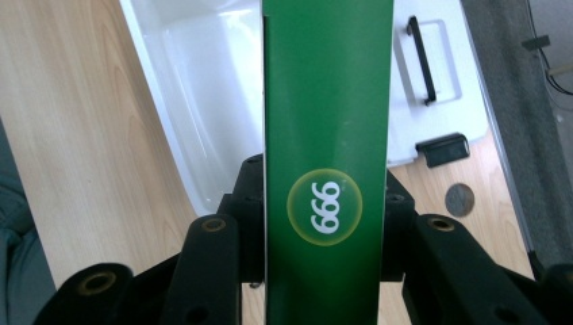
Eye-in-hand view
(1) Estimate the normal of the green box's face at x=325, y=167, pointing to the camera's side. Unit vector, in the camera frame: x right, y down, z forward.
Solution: (-0.02, 0.16, -0.99)
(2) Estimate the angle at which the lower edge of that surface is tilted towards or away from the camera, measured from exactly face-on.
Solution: away by 10 degrees
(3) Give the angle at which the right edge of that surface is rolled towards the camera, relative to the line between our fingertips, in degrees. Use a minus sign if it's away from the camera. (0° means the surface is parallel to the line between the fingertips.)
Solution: 2
